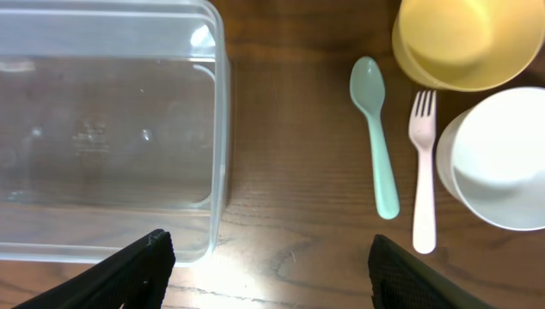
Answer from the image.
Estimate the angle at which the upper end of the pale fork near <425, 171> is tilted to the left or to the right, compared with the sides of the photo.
0°

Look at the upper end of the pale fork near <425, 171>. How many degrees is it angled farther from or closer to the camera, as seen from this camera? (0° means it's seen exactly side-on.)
6° closer

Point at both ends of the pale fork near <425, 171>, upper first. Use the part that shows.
<425, 90> and <424, 253>

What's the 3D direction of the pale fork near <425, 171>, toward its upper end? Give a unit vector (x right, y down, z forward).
(-0.02, -1.00, -0.04)

